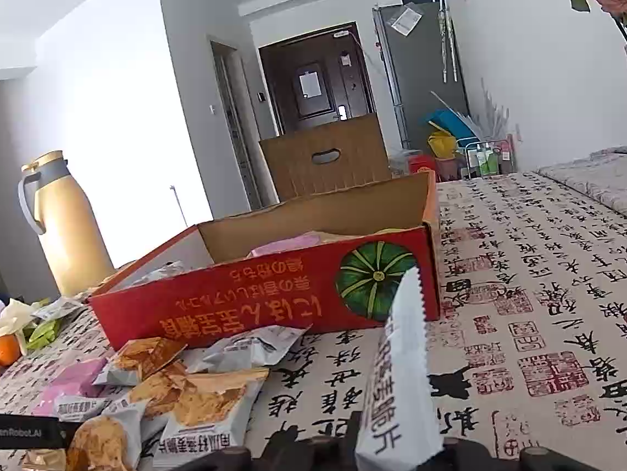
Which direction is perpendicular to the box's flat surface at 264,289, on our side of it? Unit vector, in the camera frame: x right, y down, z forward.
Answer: x=-0.26, y=0.36, z=-0.90
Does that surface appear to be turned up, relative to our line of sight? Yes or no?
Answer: No.
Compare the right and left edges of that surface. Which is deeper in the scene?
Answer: The left edge.
